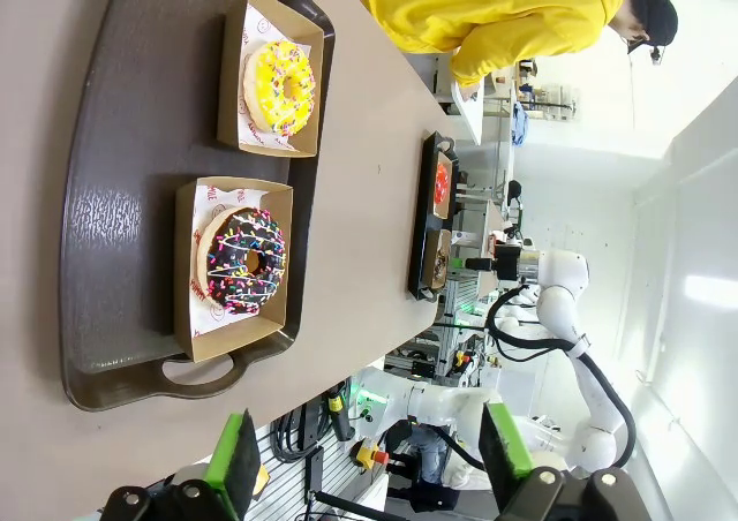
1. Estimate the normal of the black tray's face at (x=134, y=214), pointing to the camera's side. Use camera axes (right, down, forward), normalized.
[0.91, 0.11, -0.40]
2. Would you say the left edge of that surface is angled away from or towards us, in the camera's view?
towards
